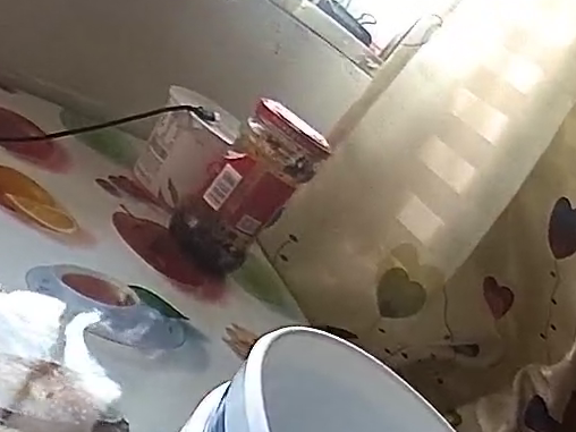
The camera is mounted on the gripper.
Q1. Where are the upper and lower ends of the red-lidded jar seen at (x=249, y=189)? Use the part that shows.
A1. (x=301, y=118) and (x=196, y=261)

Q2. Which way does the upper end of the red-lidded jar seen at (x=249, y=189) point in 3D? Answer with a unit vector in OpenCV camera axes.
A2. (0.60, -0.77, -0.22)

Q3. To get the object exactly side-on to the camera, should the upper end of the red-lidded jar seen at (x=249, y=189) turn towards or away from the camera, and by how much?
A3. turn it away from the camera by 13°

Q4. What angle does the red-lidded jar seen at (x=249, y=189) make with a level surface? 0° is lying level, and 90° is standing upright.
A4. 87°

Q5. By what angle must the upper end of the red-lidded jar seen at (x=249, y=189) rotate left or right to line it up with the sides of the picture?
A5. turn it left by 36°

